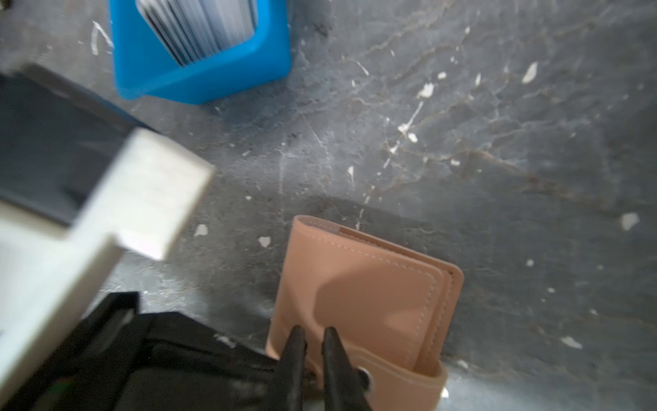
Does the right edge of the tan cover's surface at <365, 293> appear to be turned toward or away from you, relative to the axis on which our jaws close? toward
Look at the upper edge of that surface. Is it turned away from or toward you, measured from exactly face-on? toward
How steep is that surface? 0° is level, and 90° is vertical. 2°
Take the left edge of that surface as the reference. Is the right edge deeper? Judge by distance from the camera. nope
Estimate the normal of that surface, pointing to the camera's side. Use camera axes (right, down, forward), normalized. (-0.30, 0.08, -0.95)
